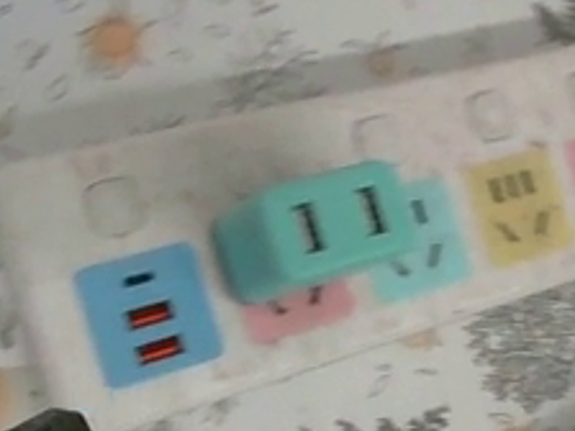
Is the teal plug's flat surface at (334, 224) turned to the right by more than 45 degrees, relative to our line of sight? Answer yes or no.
No

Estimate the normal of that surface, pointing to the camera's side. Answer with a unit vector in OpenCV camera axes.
[0.31, -0.19, -0.93]

